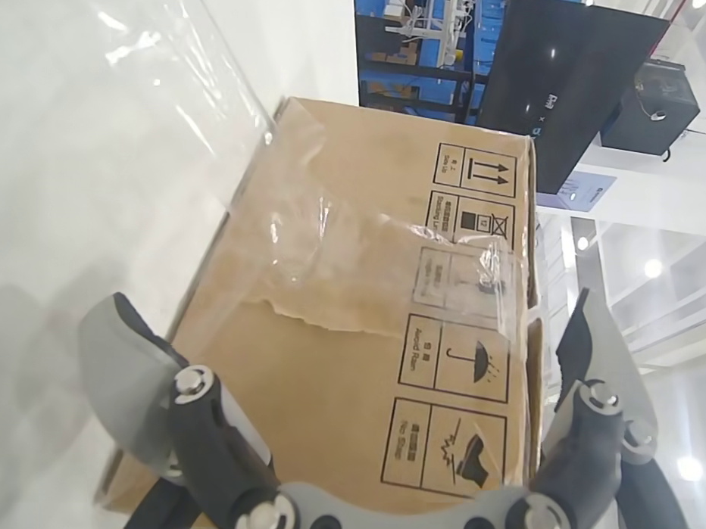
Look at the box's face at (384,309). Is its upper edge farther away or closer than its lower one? farther away
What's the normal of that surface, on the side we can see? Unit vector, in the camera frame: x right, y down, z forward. x=-0.06, y=-0.49, z=-0.87
